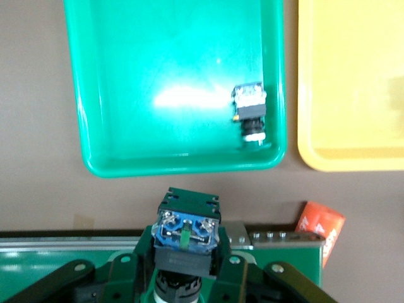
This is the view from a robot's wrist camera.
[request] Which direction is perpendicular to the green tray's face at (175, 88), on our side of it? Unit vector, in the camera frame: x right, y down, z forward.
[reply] [-0.05, 0.12, -0.99]
